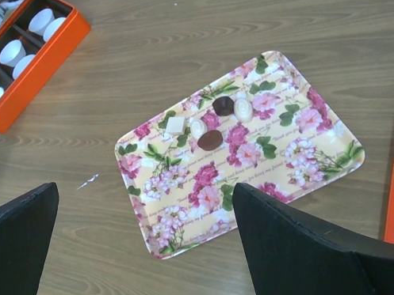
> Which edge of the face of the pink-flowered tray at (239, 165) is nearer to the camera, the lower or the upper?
Lower.
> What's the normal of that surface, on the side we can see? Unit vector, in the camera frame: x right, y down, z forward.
[-0.29, -0.38, -0.88]
